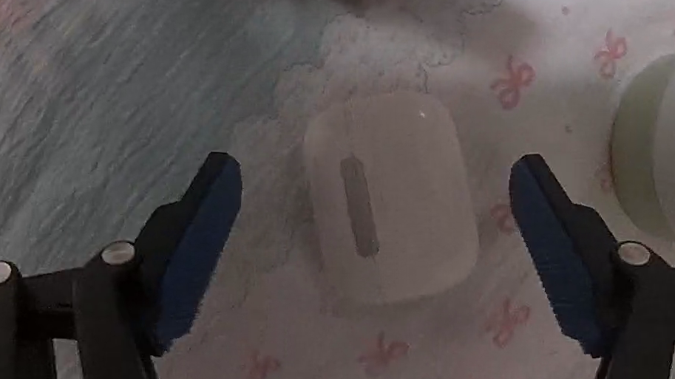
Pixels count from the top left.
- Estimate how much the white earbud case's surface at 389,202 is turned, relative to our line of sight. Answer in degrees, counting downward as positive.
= 6
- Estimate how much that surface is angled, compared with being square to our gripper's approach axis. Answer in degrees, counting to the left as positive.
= -1
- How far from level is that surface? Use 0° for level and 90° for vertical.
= 1°
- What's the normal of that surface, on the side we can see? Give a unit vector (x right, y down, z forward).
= [-0.06, 0.07, -1.00]
